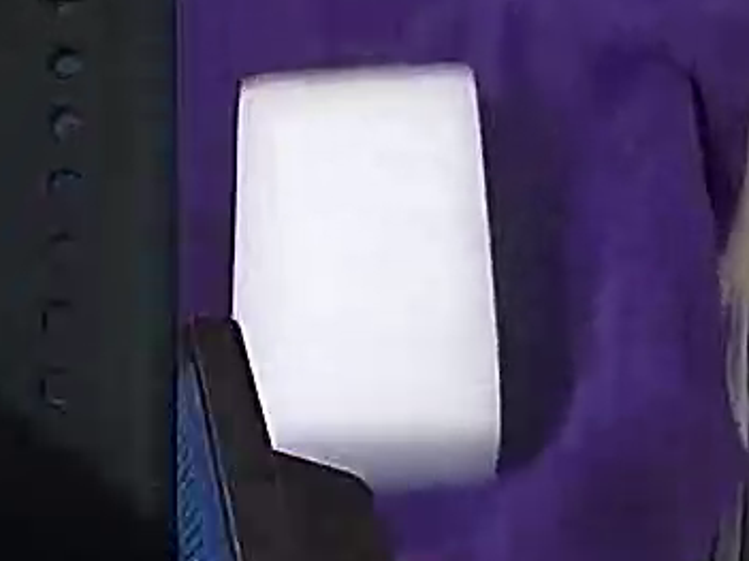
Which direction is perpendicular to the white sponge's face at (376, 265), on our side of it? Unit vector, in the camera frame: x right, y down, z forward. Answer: (-0.04, -0.46, -0.89)
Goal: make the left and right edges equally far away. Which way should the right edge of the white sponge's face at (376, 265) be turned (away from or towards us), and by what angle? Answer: turn it away from us by 2 degrees
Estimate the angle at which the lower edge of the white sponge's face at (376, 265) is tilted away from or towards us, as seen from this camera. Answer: towards us by 28 degrees
